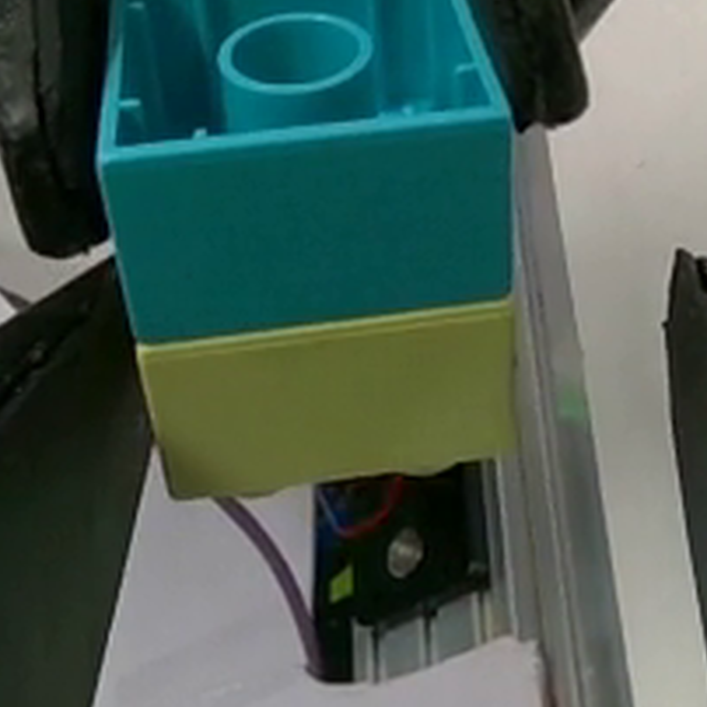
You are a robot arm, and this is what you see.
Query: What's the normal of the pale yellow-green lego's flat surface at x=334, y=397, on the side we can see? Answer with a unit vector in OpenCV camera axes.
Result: (0.09, 0.70, -0.71)
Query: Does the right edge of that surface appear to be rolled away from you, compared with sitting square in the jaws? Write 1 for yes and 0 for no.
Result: 1
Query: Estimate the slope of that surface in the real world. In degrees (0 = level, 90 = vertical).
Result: 84 degrees
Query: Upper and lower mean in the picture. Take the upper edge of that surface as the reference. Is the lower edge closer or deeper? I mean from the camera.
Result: deeper
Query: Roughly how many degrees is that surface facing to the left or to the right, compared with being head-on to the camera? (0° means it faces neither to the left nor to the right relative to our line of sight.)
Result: right by 6 degrees
